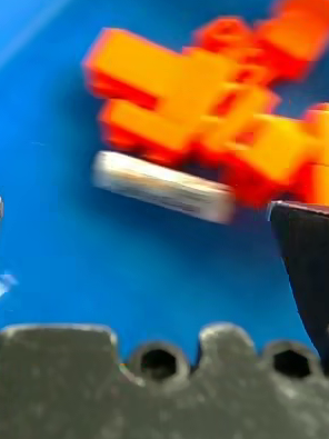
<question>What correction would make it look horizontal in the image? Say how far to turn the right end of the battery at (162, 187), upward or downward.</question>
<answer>turn it 17° upward</answer>
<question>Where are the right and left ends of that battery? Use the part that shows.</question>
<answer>(233, 209) and (92, 165)</answer>
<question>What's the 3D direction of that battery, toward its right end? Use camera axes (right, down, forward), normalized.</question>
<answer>(0.95, 0.30, 0.01)</answer>
